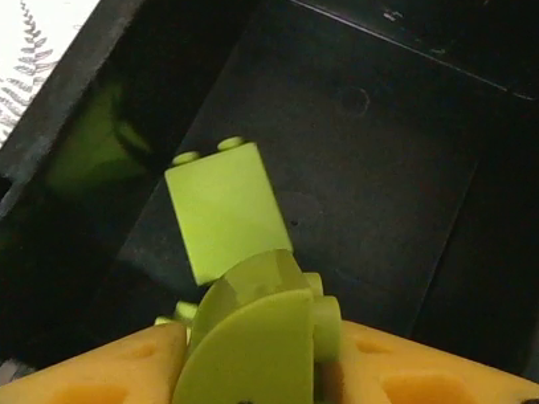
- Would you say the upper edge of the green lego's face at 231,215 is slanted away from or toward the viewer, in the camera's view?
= away
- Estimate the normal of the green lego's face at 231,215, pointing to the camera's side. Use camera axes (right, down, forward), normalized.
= [0.00, -0.20, -0.98]
